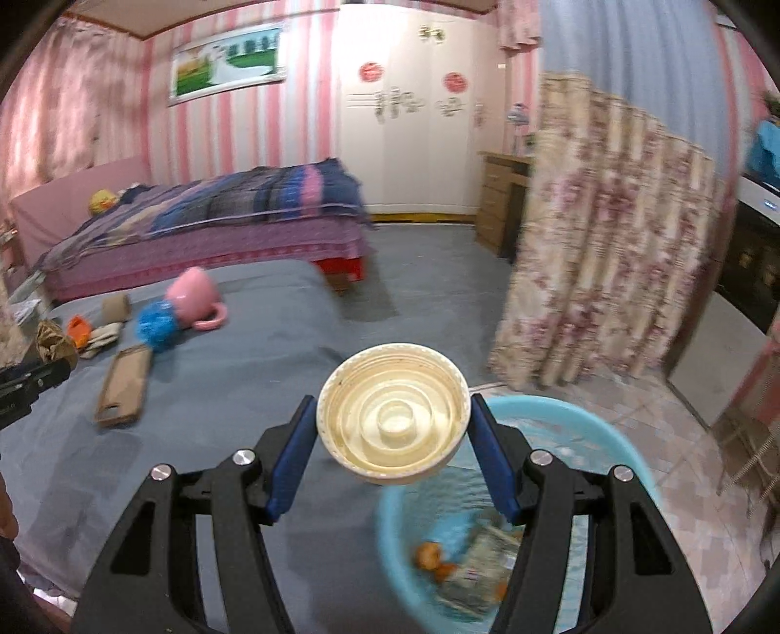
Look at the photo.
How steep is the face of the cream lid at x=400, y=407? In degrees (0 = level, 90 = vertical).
19°
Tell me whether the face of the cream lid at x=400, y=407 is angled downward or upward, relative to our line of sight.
up
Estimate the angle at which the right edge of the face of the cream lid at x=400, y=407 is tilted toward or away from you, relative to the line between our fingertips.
toward by 13°
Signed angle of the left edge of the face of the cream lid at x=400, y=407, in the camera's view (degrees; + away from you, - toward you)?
12
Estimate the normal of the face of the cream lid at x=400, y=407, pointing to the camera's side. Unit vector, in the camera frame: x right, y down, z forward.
[-0.23, -0.64, -0.73]
